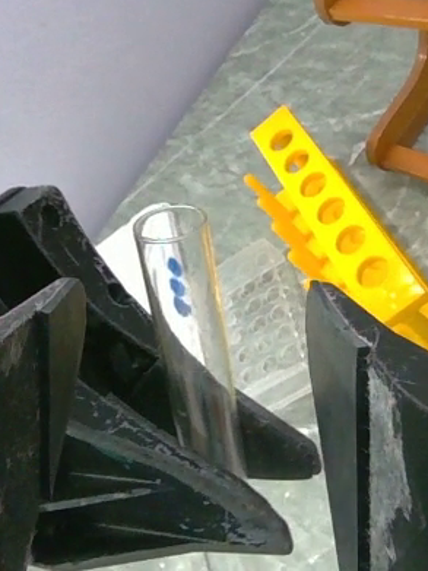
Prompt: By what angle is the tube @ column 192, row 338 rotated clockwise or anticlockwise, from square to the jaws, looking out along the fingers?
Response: Anticlockwise by 11°

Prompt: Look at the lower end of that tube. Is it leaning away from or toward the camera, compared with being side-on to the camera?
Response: Away from the camera

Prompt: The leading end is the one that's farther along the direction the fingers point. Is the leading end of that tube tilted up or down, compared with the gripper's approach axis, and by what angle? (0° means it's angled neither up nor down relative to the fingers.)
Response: Up by 56°

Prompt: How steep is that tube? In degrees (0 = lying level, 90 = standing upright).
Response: 47°

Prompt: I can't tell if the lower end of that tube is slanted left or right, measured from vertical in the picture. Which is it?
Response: Right

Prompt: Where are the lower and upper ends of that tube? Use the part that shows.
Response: column 219, row 480 and column 167, row 205

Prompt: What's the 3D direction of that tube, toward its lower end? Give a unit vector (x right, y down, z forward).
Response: (0.16, 0.92, 0.37)

